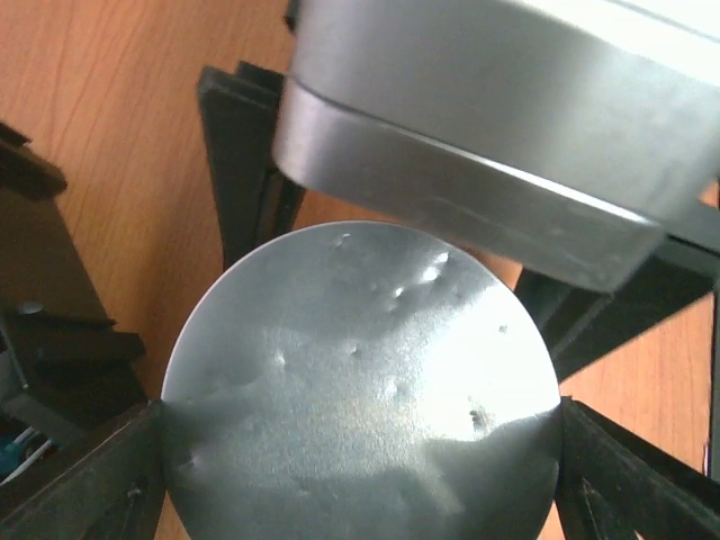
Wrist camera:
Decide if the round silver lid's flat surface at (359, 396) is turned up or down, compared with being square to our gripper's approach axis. Up.
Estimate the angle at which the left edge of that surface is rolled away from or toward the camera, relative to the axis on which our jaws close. Away from the camera by 3°.
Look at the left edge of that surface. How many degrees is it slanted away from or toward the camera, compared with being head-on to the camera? Away from the camera by 3°.
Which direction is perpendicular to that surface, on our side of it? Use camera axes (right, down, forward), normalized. (-0.05, -0.18, -0.98)
